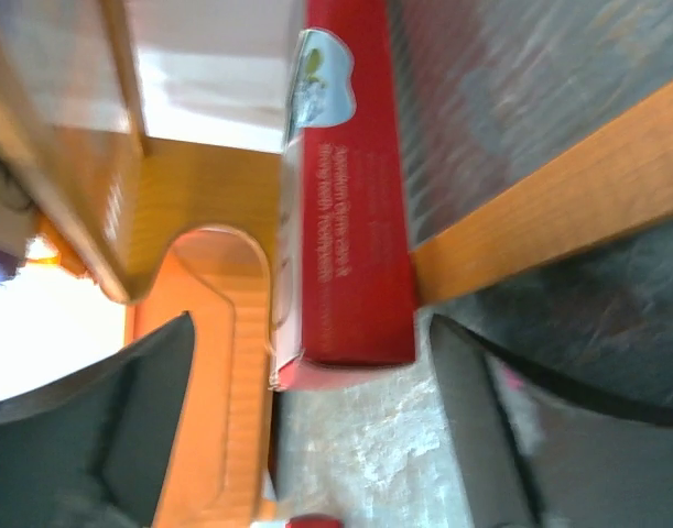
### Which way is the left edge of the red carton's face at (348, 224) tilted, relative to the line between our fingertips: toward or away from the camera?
toward the camera

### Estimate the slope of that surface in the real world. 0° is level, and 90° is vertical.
87°

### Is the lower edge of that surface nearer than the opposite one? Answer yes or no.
yes

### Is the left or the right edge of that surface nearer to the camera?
the left edge

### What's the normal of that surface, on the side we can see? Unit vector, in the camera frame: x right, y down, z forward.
[0.26, -0.38, -0.89]

